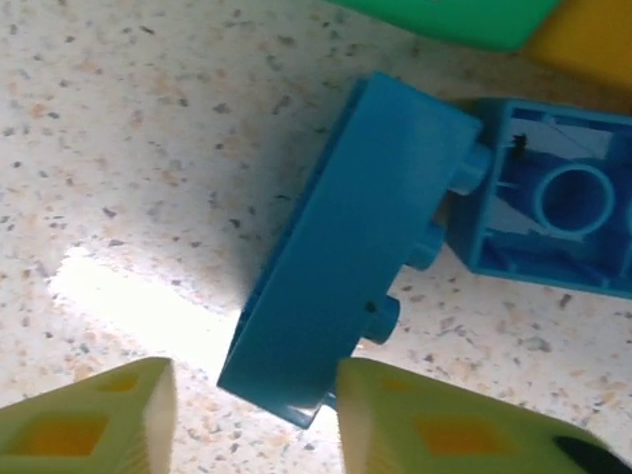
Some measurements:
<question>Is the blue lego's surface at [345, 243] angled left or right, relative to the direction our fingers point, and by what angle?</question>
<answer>Left by 8 degrees</answer>
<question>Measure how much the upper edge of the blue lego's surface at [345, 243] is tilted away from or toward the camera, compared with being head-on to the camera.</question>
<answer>Toward the camera by 17 degrees</answer>
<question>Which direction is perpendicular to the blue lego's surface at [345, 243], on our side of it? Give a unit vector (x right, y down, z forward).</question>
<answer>(-0.01, 0.28, -0.96)</answer>
